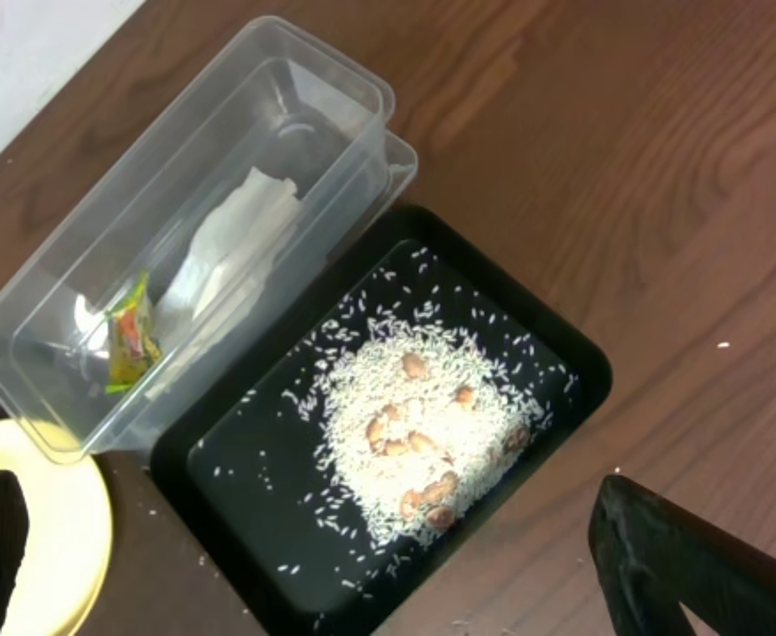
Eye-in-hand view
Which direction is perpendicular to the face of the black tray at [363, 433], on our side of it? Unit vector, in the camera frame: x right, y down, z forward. (-0.11, -0.26, -0.96)
